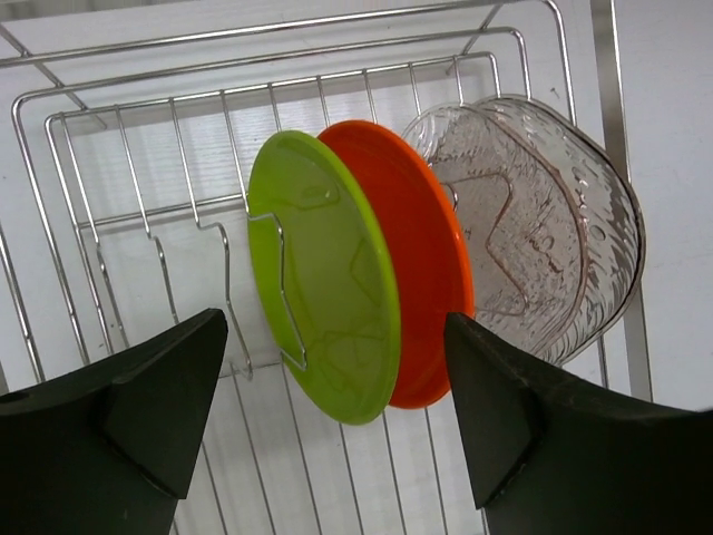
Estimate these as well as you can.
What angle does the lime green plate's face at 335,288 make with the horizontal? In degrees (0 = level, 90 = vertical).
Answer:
67°
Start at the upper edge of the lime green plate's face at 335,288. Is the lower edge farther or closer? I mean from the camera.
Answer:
Farther
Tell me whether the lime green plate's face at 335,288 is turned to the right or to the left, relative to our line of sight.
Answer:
To the left
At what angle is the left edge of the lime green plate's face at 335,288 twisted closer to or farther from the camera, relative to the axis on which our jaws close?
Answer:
55° farther from the camera
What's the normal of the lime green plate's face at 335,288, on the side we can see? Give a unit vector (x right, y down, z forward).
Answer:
[-0.82, 0.20, -0.54]
